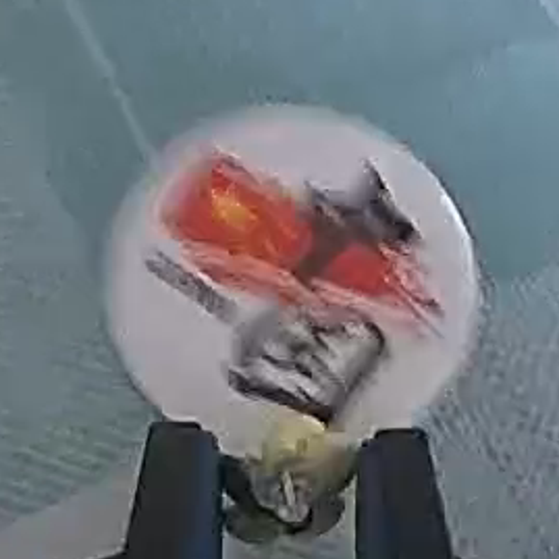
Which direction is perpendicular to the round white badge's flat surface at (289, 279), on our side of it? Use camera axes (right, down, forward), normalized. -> x=0.05, y=-0.31, z=-0.95
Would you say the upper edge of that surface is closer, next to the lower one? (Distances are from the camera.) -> no
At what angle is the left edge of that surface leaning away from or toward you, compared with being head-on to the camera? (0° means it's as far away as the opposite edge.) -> 3° toward
